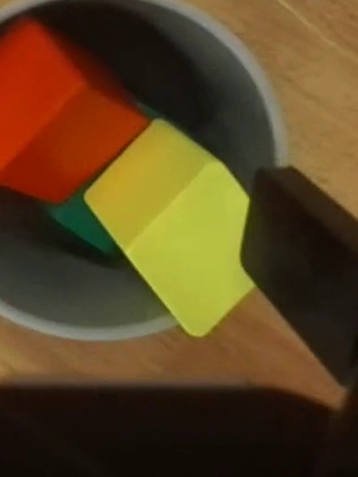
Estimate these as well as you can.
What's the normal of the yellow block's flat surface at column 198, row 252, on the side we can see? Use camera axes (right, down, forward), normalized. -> [0.10, 0.27, -0.96]
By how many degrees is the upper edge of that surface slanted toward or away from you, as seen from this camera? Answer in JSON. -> {"direction": "toward", "degrees": 16}
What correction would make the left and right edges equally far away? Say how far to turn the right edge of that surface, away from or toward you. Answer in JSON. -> {"turn": "toward", "degrees": 7}
